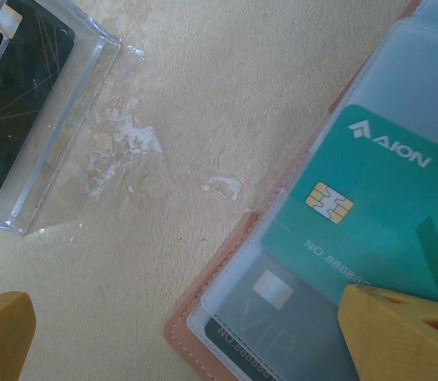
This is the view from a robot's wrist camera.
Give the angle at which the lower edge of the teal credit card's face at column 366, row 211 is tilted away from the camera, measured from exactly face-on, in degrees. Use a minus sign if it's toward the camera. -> 3
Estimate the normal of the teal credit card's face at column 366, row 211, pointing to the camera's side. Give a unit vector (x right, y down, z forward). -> (-0.45, 0.00, -0.89)
